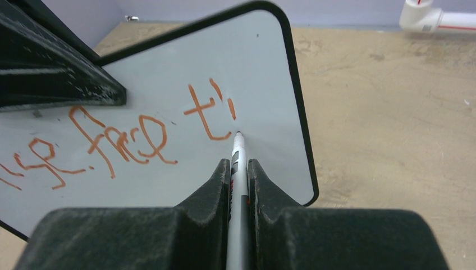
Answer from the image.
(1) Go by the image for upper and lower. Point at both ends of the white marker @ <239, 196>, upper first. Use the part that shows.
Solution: <239, 131> and <238, 269>
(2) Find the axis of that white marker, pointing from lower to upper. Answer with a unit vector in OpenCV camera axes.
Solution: [0.01, -0.35, 0.94]
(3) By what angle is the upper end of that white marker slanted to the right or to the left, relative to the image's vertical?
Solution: 0 deg
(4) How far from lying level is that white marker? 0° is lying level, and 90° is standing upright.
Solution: 32 deg
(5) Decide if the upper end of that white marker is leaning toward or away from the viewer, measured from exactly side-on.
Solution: away
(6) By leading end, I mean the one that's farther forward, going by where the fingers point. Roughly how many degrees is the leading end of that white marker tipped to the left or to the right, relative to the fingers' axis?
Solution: 0 deg
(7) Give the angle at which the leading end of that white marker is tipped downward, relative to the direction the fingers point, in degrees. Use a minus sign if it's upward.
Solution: 25
